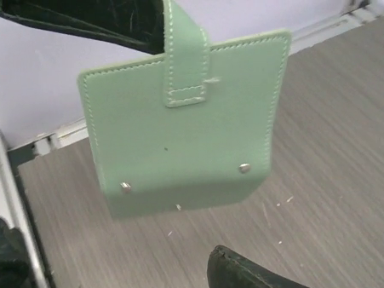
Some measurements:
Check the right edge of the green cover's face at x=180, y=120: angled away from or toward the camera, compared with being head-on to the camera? Away from the camera.
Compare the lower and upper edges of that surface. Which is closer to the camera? The upper edge.
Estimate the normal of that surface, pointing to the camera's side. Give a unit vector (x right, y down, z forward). [0.34, 0.55, -0.76]
